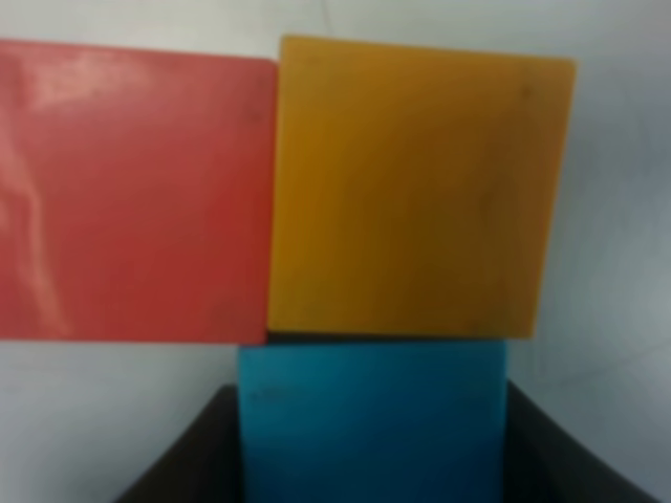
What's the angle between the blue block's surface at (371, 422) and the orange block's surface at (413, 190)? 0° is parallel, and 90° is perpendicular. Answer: 3 degrees.
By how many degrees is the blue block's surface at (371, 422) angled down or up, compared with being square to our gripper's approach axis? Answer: 14 degrees up.
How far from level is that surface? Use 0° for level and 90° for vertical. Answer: 4 degrees.
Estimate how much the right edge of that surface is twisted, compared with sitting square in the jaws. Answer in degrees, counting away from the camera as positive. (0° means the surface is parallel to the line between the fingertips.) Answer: 2
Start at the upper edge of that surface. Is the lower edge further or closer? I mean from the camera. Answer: Further.
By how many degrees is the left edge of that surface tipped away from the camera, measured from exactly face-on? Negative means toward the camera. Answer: -8
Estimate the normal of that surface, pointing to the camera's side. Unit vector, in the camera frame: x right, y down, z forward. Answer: (0.07, 0.14, -0.99)
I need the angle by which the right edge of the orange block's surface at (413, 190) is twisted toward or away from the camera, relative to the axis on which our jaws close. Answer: 1 degree away from the camera.
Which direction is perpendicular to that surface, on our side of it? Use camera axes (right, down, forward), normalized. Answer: (0.05, 0.19, -0.98)
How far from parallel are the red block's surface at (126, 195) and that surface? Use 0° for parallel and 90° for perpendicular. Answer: 1 degree.
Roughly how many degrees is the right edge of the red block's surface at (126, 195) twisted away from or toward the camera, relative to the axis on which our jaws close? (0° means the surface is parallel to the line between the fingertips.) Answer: 1 degree away from the camera.
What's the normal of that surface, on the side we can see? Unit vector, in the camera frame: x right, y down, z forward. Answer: (0.04, 0.19, -0.98)
